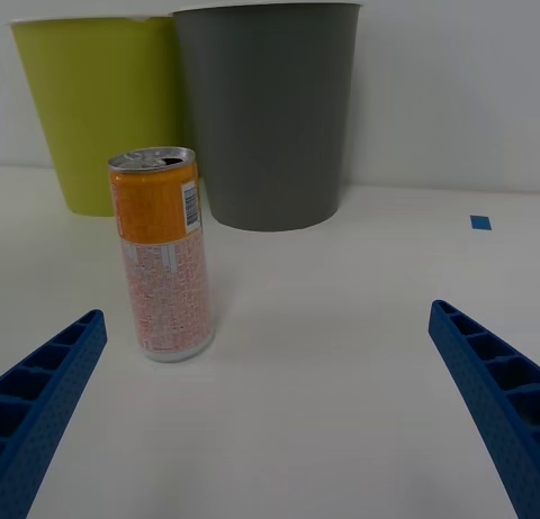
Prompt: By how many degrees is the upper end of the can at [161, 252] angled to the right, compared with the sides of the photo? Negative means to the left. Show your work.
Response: Ends: upper [147, 148]; lower [177, 360]
Result: -8

